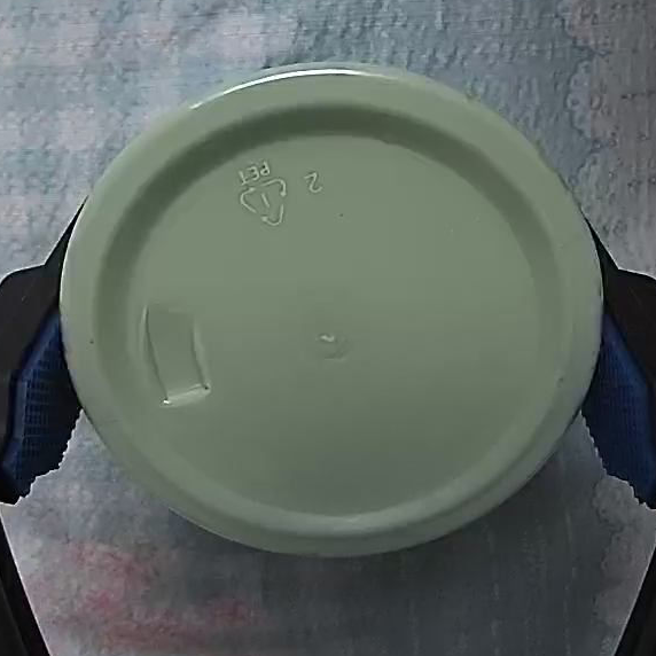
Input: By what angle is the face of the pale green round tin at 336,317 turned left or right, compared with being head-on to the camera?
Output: 2 deg right.
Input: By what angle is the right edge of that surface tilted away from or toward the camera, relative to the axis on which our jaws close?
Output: 1 deg away from the camera.
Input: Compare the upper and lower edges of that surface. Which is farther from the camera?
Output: The lower edge.
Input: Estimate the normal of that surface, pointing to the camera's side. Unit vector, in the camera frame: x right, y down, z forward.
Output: [0.02, 0.31, -0.95]
